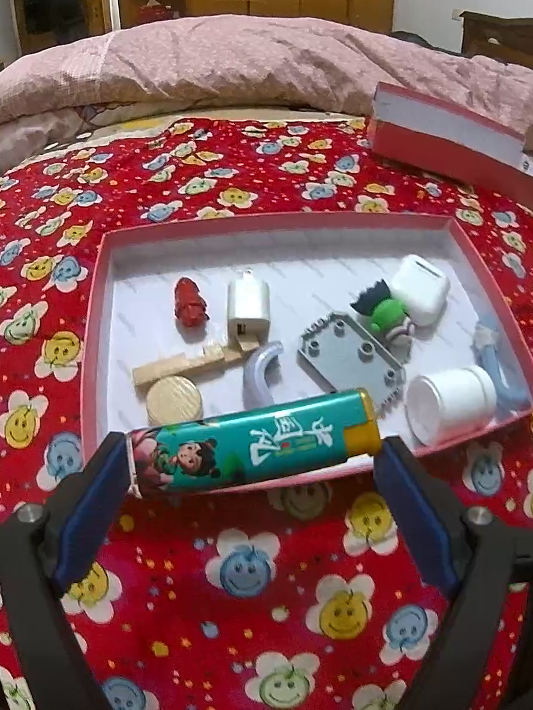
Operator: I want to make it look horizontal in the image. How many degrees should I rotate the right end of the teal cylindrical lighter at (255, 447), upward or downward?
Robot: Turn it 13 degrees downward
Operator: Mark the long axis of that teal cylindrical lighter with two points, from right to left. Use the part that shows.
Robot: (376, 415) and (132, 470)
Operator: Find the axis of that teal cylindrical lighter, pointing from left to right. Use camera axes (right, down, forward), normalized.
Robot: [0.97, -0.20, 0.13]
